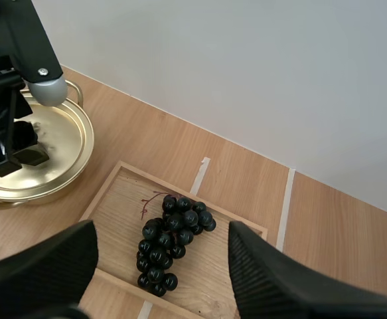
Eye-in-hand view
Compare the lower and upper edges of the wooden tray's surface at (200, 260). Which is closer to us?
lower
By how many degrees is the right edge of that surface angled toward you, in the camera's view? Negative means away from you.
-15
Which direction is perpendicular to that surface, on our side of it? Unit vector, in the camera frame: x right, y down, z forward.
(0.23, -0.49, -0.84)
